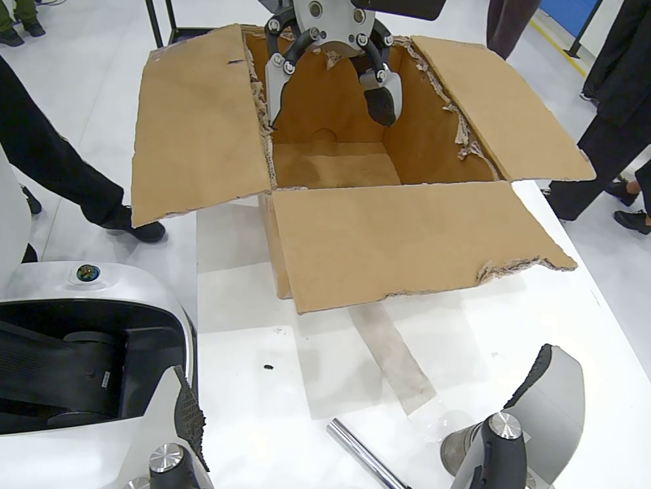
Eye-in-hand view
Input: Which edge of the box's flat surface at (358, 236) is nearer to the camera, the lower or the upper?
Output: the lower edge
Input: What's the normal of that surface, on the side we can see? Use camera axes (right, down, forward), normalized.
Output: [0.00, -0.67, -0.74]
